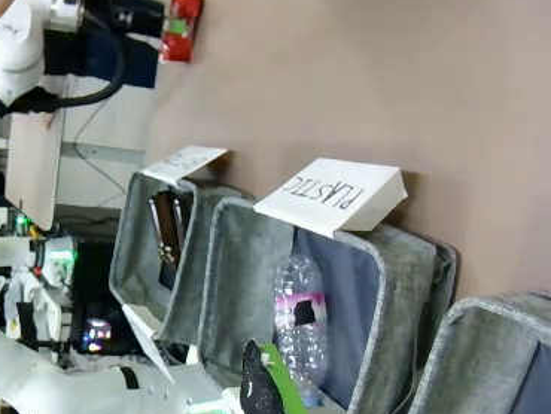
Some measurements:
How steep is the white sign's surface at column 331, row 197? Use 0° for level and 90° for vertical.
51°
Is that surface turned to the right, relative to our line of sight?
no
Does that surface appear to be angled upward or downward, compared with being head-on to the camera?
up
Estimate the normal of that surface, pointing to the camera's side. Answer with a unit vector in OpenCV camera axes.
x=-0.40, y=-0.81, z=-0.43
